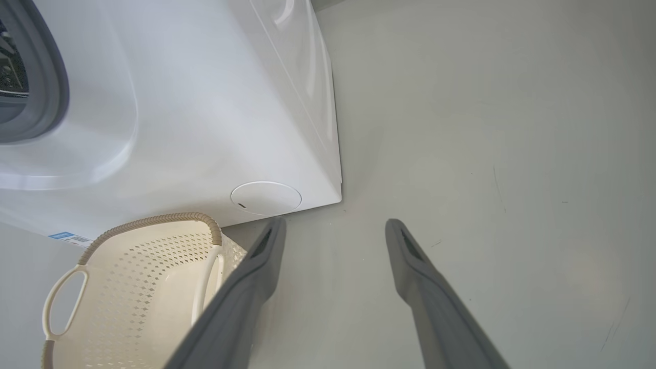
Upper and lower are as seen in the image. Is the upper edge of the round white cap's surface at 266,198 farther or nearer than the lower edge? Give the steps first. Normal (right, down, forward): x=0.07, y=0.85, z=-0.52
Result: nearer
